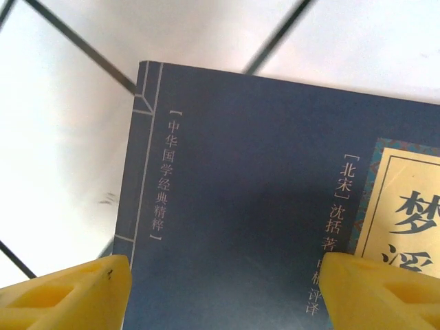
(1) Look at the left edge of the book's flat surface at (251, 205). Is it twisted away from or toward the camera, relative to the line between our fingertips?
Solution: away
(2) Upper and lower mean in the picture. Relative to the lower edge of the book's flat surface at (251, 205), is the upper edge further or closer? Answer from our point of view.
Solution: closer
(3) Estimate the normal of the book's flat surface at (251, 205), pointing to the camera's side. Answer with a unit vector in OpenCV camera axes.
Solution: [-0.19, 0.07, -0.98]
